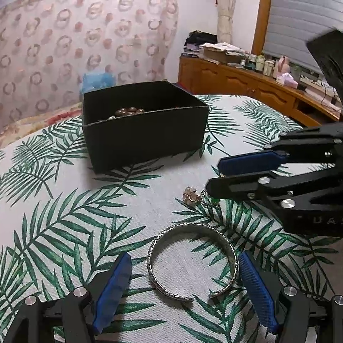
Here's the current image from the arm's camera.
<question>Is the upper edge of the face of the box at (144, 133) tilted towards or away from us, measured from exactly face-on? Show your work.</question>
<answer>Normal (right, down, forward): (0.40, 0.63, -0.67)
Result: Towards us.</answer>
